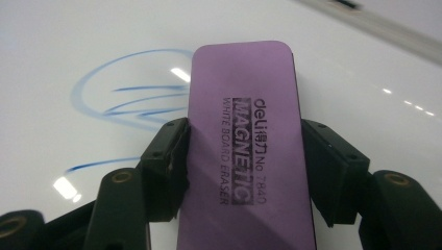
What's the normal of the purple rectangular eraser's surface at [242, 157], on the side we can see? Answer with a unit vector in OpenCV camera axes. x=-0.11, y=-0.32, z=-0.94
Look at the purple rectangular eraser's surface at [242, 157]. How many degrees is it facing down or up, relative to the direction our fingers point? 37 degrees up
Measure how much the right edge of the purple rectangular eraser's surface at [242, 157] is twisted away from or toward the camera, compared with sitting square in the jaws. 7 degrees toward the camera
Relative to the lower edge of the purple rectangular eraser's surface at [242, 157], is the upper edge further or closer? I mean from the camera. further
